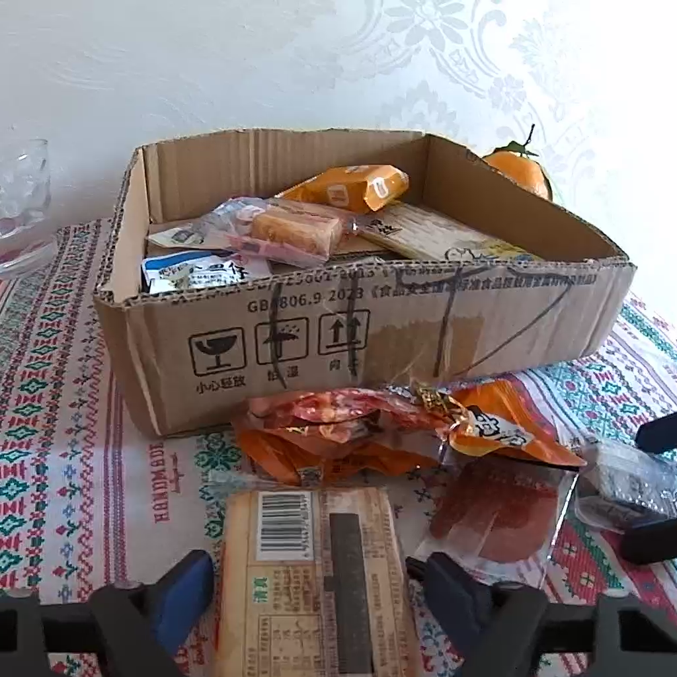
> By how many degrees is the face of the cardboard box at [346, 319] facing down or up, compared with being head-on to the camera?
34 deg down
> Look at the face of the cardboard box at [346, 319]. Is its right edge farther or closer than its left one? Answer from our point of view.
Farther
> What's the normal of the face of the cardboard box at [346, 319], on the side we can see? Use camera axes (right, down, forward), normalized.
[0.31, 0.56, -0.77]
